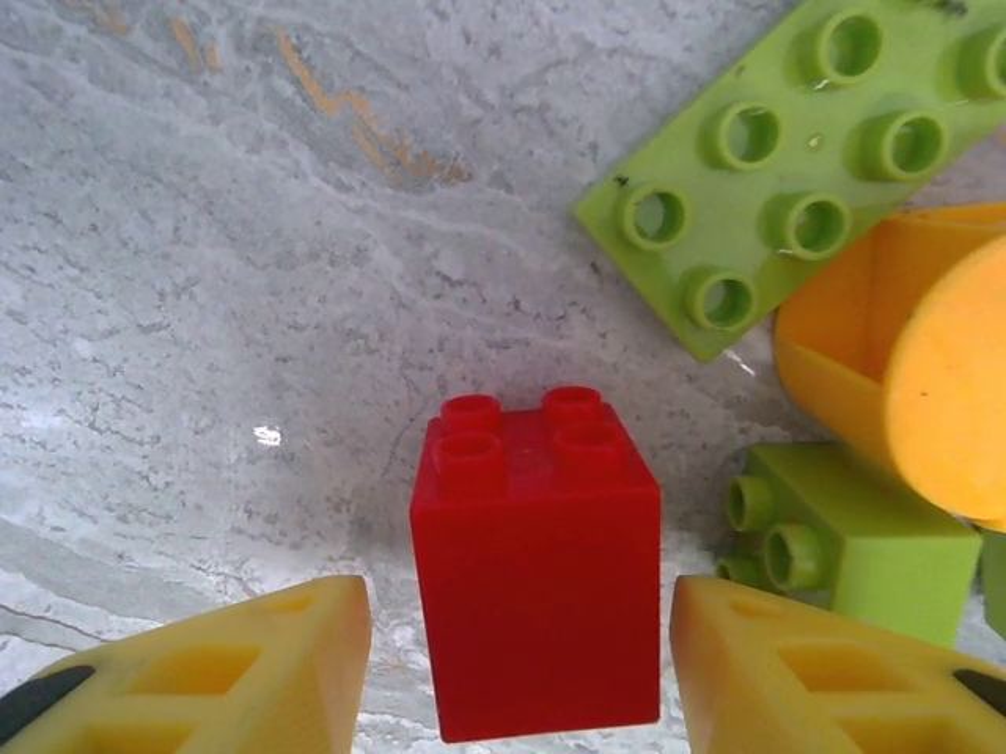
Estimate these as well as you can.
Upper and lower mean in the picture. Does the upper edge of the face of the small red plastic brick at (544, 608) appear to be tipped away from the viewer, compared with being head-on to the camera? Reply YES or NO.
NO
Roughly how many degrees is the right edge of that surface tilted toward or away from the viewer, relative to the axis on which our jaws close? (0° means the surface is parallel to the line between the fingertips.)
away from the viewer by 3 degrees
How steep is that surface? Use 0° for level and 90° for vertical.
0 degrees
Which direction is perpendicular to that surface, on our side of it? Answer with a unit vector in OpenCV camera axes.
[0.03, 0.29, -0.96]
